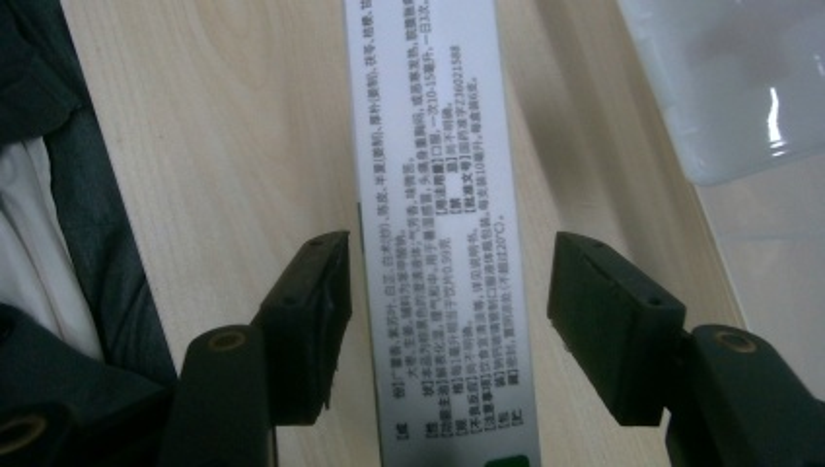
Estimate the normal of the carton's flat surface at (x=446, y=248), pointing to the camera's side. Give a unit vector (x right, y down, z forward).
[0.03, -0.02, -1.00]
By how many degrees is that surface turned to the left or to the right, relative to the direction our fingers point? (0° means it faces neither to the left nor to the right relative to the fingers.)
2 degrees right
